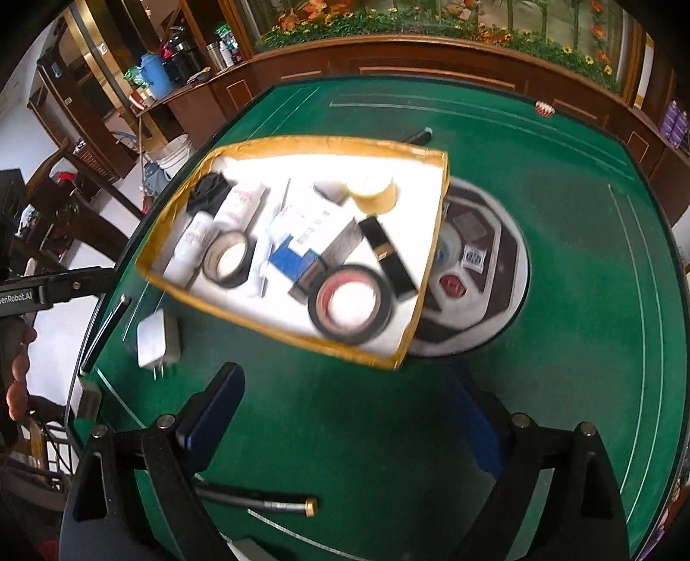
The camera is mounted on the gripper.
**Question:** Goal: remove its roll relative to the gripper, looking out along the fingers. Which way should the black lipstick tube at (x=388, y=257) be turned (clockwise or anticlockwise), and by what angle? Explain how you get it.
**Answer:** Ends: upper (x=366, y=217); lower (x=408, y=296)
Axis, lower to upper (right, down, forward): x=-0.35, y=-0.82, z=0.46
Fingers: x=-0.01, y=-0.22, z=0.98
Result: turn it clockwise by 26 degrees

